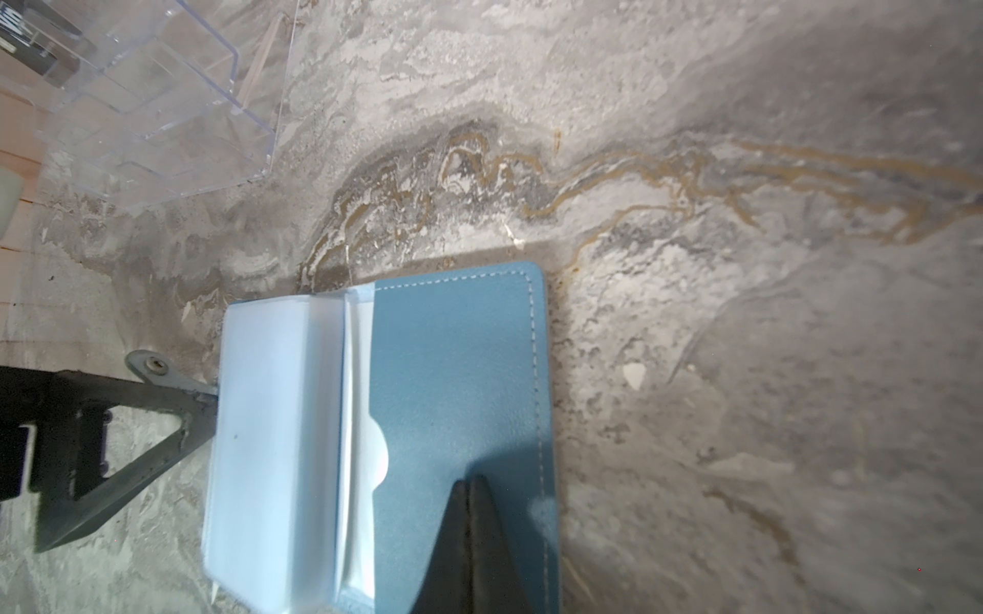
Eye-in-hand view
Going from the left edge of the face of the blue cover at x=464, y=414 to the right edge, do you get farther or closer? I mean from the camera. closer
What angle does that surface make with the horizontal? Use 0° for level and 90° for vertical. 3°
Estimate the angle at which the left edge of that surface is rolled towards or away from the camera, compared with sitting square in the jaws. away by 27°
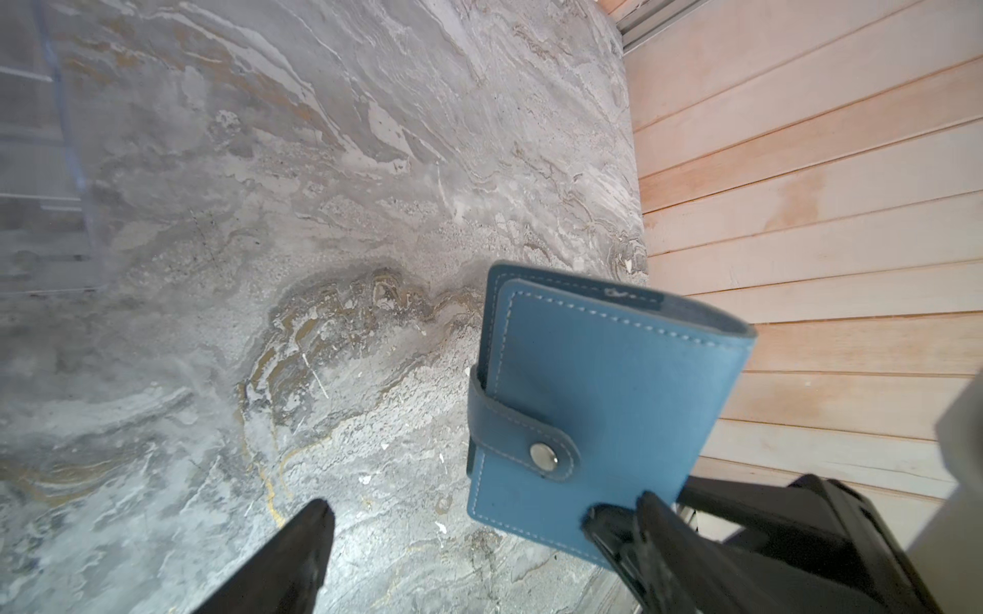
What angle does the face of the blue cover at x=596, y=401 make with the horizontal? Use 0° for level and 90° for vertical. 66°
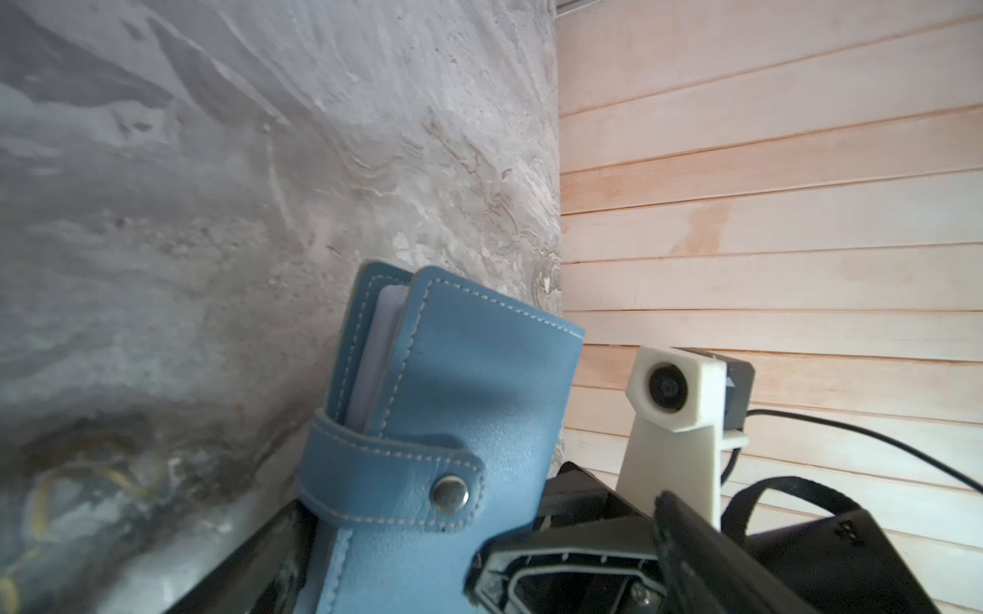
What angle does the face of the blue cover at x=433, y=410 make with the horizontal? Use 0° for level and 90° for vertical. 31°
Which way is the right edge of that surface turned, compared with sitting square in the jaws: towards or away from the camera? away
